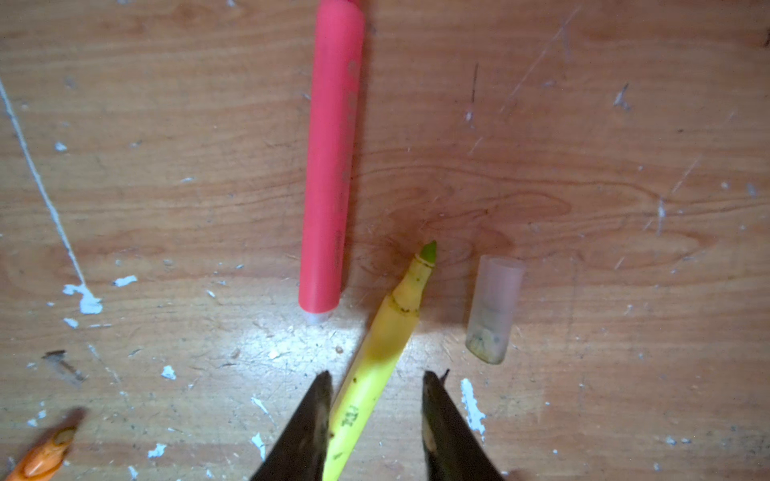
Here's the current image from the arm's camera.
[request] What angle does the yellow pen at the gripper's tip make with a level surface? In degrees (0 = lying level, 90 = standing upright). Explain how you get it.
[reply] Ends: upper (433, 240); lower (319, 478)
Axis, lower to upper (right, down, forward): (0.44, -0.89, -0.10)
Up: (-0.01, 0.25, -0.97)
Result: 8 degrees
